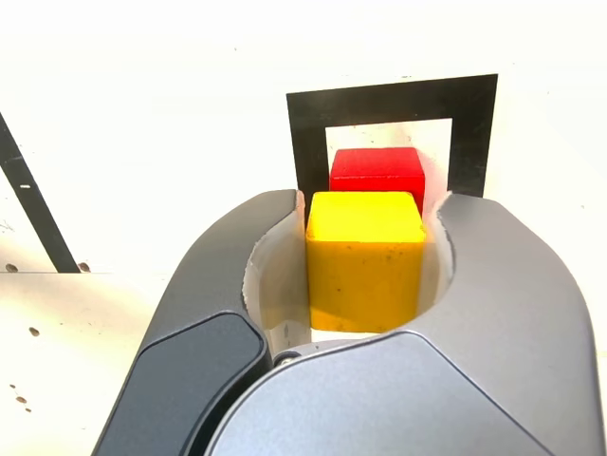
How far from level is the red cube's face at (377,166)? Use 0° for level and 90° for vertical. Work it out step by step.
Normal (right, down, forward): (-0.08, -0.87, -0.48)
Up: (-0.16, 0.48, -0.86)
Result: 90 degrees
